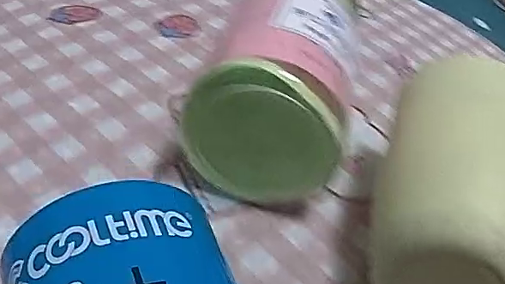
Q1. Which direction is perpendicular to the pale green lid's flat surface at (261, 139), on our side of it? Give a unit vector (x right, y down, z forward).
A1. (-0.22, 0.56, -0.80)

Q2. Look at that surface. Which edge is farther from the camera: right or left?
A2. the left edge

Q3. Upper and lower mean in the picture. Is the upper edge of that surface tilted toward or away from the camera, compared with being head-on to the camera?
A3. toward the camera

